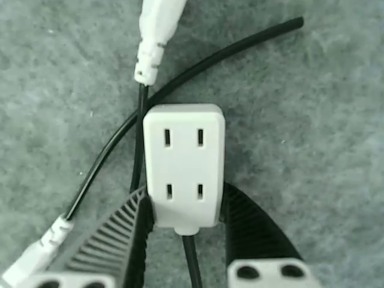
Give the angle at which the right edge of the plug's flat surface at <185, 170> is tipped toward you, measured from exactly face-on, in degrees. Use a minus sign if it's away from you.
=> 6
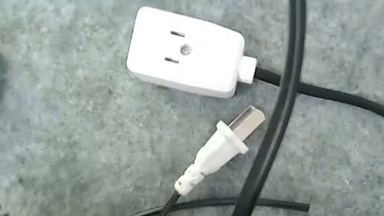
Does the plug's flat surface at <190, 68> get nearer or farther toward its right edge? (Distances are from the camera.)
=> nearer
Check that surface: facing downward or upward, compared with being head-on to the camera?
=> up
